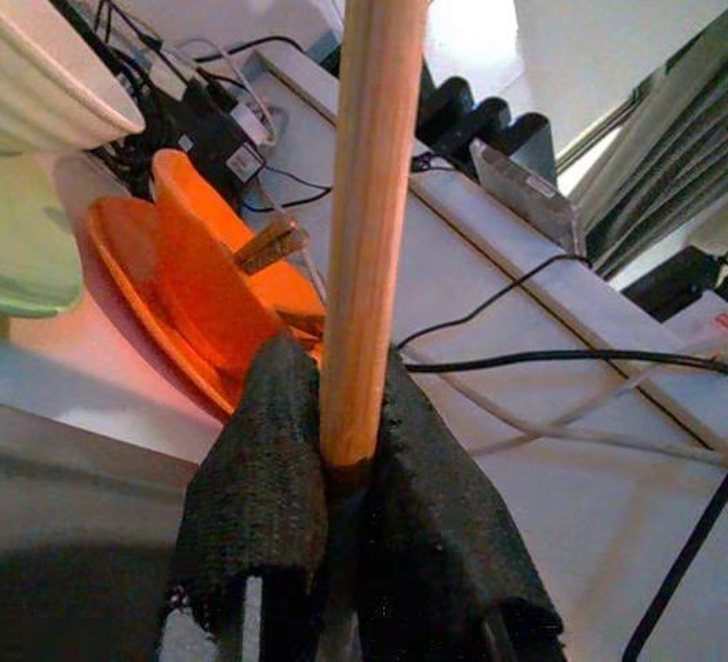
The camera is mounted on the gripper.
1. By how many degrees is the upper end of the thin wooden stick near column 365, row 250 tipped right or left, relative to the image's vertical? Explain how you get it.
Ends: upper column 385, row 0; lower column 345, row 473
Result: right by 5°
